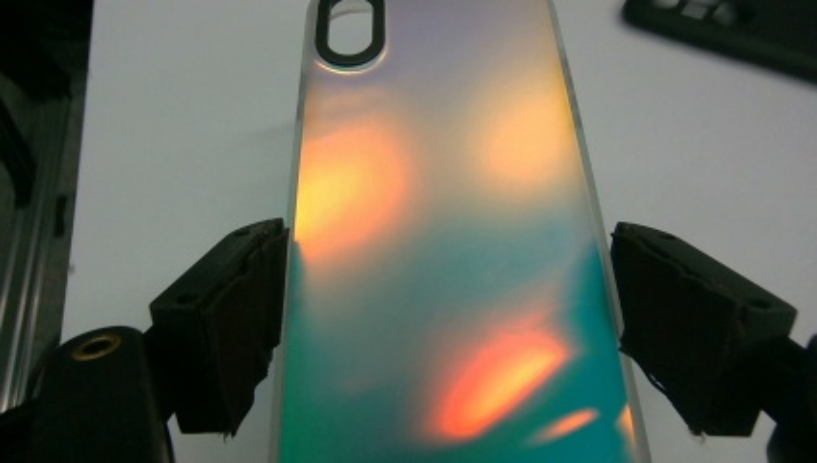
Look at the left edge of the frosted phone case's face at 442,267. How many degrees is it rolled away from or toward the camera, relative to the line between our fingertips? 0 degrees.
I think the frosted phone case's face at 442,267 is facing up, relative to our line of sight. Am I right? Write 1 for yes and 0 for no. 1
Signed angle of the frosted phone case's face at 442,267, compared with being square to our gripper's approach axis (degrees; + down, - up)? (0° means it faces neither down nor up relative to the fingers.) -36
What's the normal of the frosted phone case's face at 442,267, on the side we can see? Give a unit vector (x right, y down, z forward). (0.00, -0.31, -0.95)
